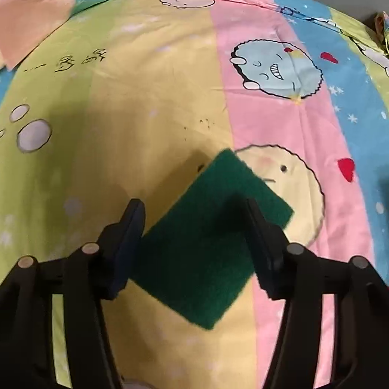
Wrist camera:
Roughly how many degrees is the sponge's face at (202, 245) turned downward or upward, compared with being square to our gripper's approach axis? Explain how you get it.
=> Normal (right, down, forward): (0.10, -0.29, -0.95)
Fingers: (0.00, -0.45, 0.89)
Result: upward by 43 degrees
